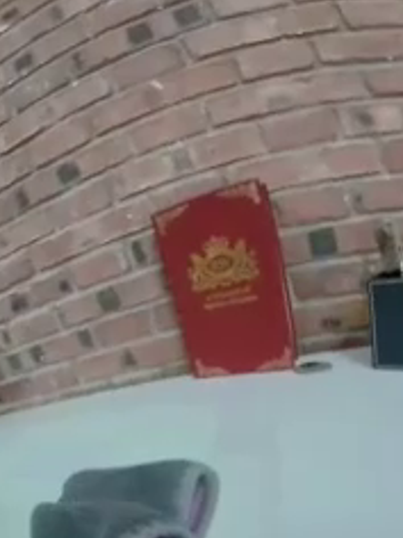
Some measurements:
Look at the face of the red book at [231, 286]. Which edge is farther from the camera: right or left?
left
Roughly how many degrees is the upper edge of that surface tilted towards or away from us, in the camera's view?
7 degrees towards
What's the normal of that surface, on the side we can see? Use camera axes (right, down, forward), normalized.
[-0.33, 0.08, -0.94]
